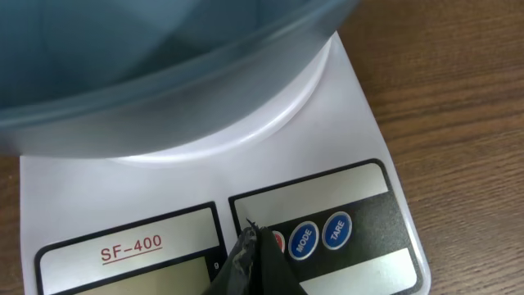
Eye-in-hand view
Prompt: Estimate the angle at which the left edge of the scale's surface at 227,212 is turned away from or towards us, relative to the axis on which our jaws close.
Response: 4° towards us

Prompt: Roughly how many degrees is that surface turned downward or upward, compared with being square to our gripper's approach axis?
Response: 40° upward

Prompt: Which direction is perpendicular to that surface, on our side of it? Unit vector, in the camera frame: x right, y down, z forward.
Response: [0.07, -0.23, -0.97]

